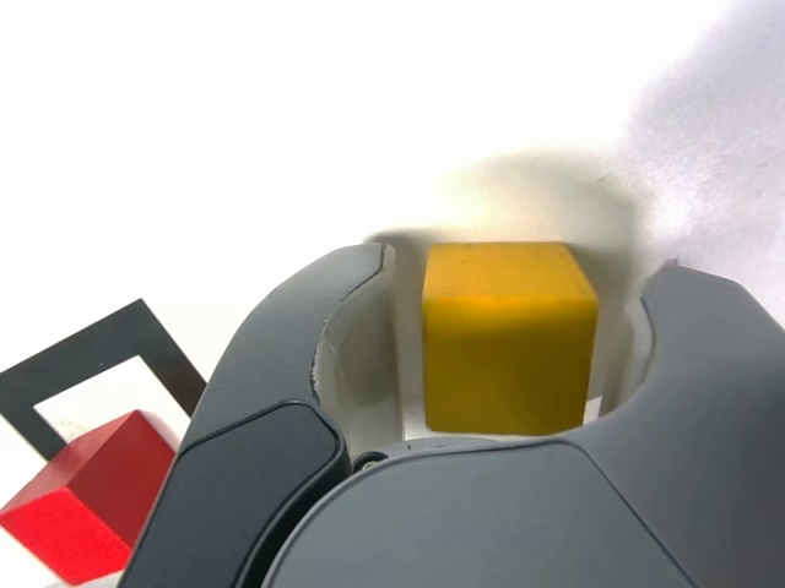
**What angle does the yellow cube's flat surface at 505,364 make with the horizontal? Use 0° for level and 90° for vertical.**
6°

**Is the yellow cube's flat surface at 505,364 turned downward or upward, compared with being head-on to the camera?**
down

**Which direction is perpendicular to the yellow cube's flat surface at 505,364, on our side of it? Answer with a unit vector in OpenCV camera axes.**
(-0.14, 0.32, -0.94)

